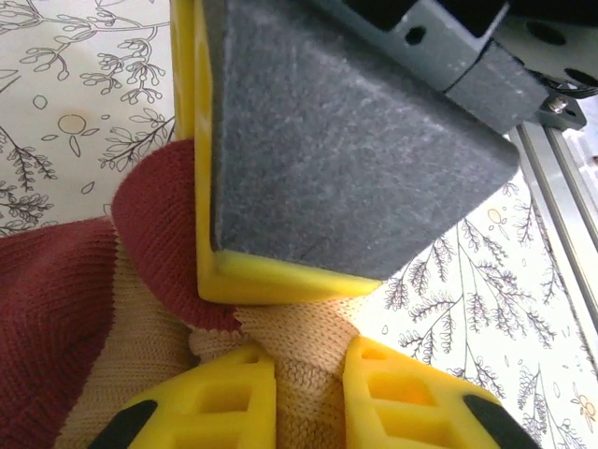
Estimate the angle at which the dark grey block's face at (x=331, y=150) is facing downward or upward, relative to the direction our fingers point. Down by 16 degrees
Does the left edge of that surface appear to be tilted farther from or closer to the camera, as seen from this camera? Closer
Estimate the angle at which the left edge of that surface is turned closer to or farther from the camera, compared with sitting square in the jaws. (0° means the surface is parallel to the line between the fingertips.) Closer by 17 degrees
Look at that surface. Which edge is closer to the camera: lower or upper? Upper
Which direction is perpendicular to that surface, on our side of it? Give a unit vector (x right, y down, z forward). (0.29, 0.64, -0.71)
